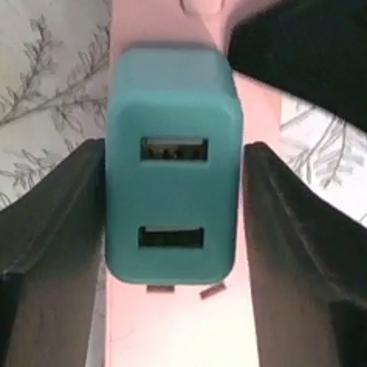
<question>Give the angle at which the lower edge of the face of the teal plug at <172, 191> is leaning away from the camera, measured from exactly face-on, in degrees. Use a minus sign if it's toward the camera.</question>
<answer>18</answer>
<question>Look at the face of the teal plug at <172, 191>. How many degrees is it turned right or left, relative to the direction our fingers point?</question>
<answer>Right by 3 deg</answer>
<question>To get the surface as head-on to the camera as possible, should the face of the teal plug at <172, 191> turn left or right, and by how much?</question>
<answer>Turn it left by 1 deg</answer>
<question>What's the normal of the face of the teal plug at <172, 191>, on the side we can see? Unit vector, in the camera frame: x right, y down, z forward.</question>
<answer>x=0.04, y=0.29, z=-0.96</answer>
